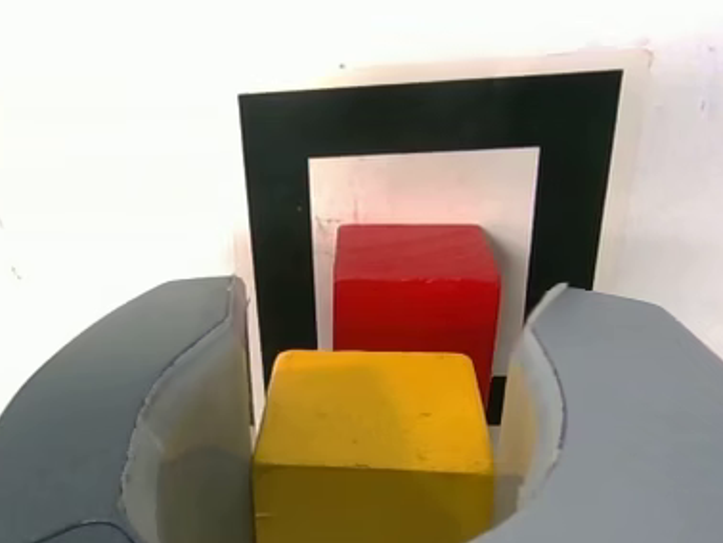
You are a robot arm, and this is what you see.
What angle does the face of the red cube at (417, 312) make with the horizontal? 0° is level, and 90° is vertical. 2 deg
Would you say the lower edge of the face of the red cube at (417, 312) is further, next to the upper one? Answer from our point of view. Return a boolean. True
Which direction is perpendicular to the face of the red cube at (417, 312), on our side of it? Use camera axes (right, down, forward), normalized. (-0.02, 0.35, -0.94)
